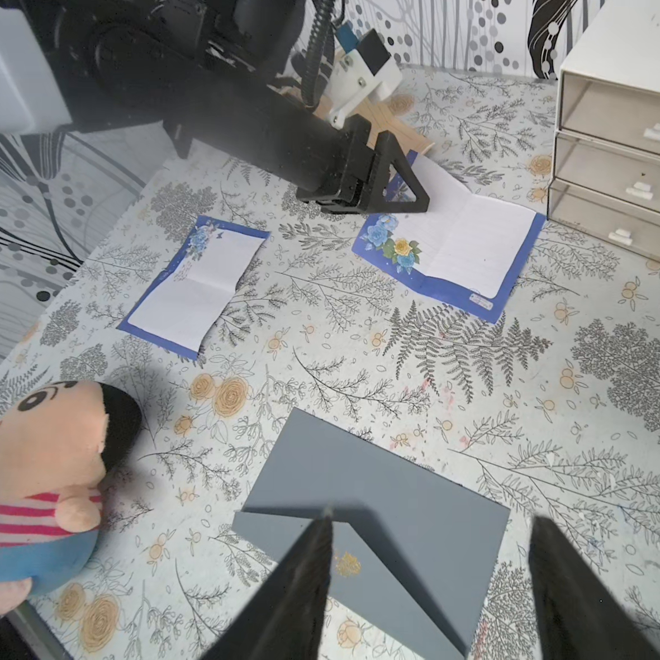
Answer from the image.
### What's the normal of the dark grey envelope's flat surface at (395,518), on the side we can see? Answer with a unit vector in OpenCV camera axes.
[-0.44, -0.40, -0.81]

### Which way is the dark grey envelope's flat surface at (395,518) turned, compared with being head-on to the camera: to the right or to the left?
Left

